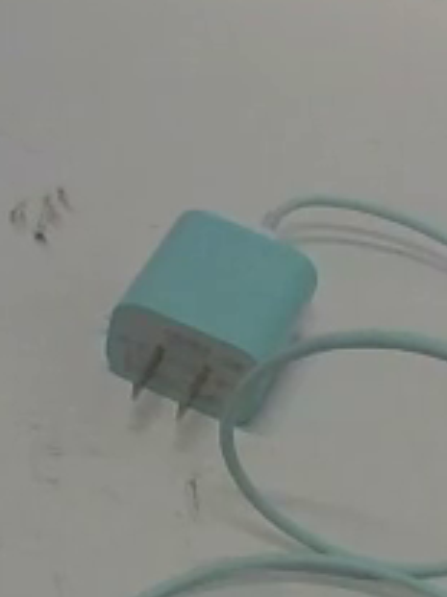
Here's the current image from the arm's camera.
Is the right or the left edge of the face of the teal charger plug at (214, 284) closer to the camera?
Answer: The left edge.
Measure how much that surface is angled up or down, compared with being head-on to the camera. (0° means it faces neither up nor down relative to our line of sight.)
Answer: Up by 48 deg.
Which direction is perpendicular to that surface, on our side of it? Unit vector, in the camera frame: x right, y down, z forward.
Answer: [0.19, -0.72, -0.67]
